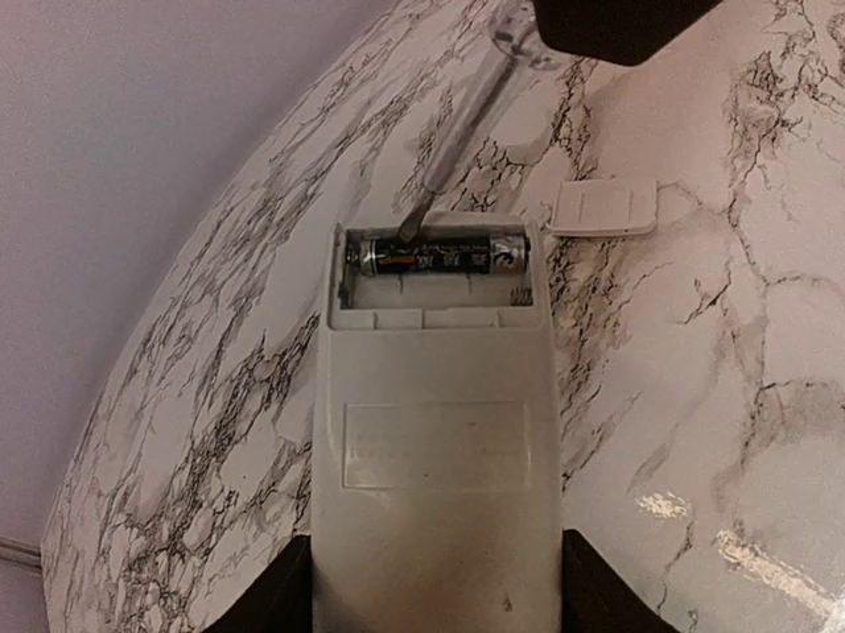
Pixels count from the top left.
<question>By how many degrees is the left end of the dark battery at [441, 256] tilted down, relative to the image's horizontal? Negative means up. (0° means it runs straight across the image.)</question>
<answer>1</answer>
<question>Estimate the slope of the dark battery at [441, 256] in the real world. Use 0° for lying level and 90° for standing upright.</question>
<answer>30°.</answer>
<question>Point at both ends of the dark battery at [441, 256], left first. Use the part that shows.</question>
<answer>[354, 259] and [527, 255]</answer>
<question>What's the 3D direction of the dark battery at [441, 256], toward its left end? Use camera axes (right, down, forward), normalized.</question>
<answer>(-1.00, 0.02, 0.04)</answer>
